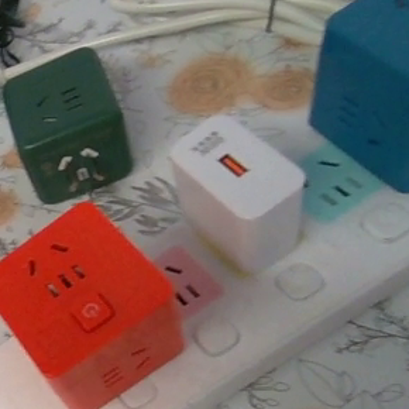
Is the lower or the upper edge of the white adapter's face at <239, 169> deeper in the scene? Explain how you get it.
Normal (right, down, forward): x=-0.10, y=-0.51, z=-0.86
Result: Upper.
